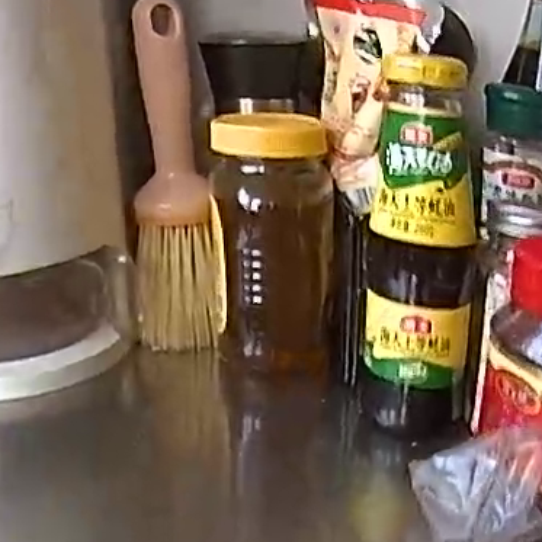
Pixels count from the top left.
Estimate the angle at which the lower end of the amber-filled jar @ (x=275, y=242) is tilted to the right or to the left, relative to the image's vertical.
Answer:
2 degrees to the right
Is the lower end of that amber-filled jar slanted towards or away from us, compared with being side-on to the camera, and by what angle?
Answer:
11 degrees away from us
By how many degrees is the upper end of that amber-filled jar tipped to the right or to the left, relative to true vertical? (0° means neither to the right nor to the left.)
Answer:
1 degree to the left
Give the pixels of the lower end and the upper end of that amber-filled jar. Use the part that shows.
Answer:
(x=278, y=373) and (x=268, y=113)
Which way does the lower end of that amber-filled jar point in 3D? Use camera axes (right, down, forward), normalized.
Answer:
x=0.00, y=0.97, z=0.22
